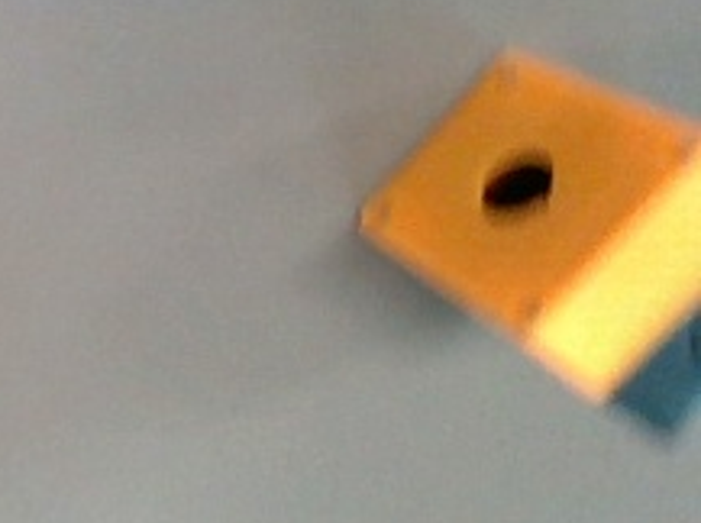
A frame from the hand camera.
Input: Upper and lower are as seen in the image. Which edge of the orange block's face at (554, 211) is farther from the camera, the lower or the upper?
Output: Upper.
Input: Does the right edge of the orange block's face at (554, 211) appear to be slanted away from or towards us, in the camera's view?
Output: Towards.
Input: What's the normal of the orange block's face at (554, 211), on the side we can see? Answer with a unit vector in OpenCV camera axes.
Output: (-0.58, -0.46, -0.68)
